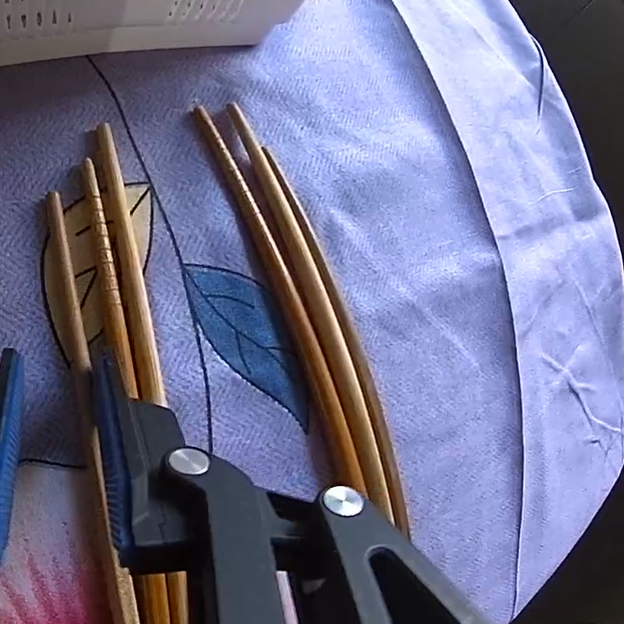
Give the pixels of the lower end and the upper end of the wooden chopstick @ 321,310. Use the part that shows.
384,524 and 229,104
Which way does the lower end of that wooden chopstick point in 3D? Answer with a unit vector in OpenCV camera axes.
(0.37, 0.93, 0.05)
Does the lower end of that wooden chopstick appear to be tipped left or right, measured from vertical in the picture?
Right.
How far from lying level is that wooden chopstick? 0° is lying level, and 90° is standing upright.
2°.
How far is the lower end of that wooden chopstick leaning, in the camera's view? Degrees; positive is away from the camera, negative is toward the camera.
4
